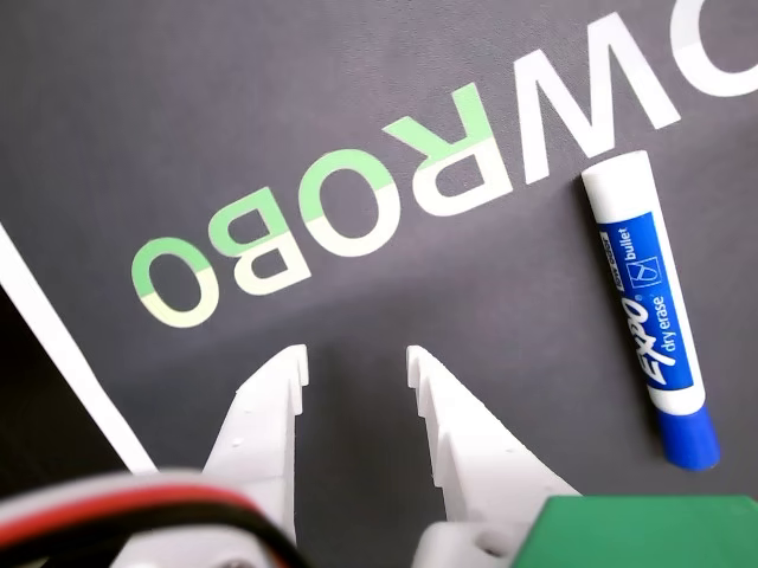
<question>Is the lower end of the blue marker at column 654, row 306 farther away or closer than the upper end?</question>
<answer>Farther away</answer>
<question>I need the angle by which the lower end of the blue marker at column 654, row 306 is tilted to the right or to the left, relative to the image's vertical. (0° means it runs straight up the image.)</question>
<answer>Right by 16 degrees</answer>
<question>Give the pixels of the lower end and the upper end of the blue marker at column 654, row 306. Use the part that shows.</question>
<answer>column 698, row 470 and column 611, row 159</answer>
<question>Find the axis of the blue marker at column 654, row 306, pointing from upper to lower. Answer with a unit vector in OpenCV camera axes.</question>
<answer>(0.40, 0.89, 0.21)</answer>
